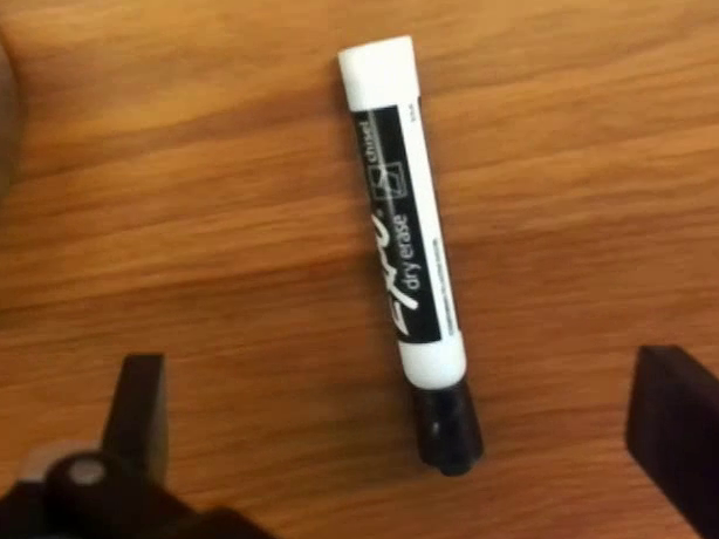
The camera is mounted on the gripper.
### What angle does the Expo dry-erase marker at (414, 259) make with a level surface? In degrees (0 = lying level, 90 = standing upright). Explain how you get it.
Ends: lower (457, 476); upper (372, 42)
Axis, upper to lower (right, down, forward): [0.20, 0.94, 0.29]
Up: [0.04, 0.25, -0.97]
Result: 2°

